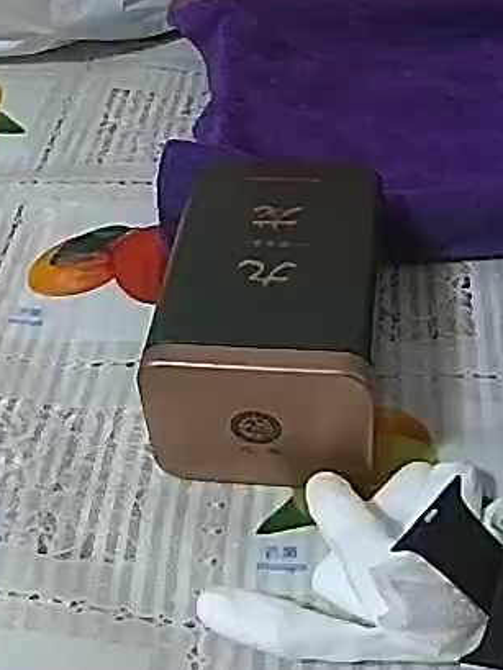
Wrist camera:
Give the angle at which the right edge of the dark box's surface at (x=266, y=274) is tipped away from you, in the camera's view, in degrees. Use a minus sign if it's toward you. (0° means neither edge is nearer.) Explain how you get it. Normal (right, down, forward): x=-0.07, y=-0.71, z=-0.70
Result: -5
